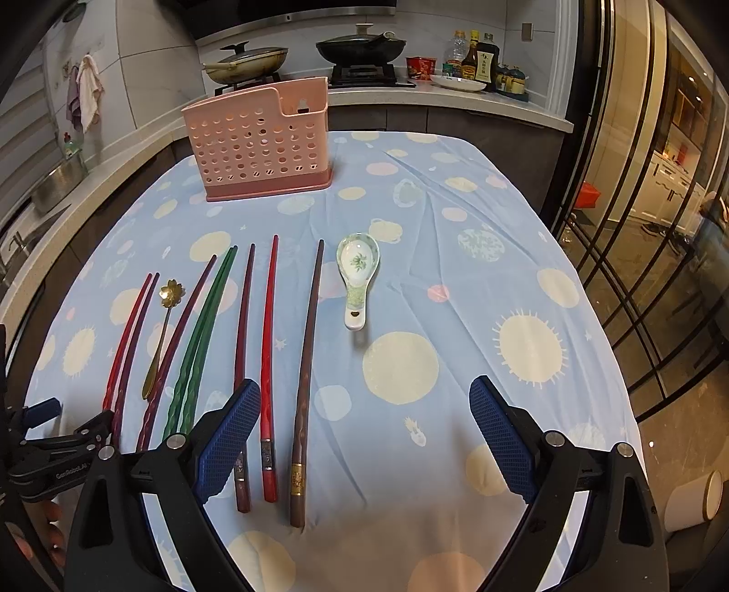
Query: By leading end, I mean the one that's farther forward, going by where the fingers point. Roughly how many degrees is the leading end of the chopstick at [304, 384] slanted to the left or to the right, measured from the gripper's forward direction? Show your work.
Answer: Ends: upper [322, 240]; lower [297, 527]
Axis, lower to upper (right, down, forward): x=-0.02, y=-0.76, z=0.65
Fingers: x=0.00, y=-0.22, z=0.98
Result: 1 degree to the left
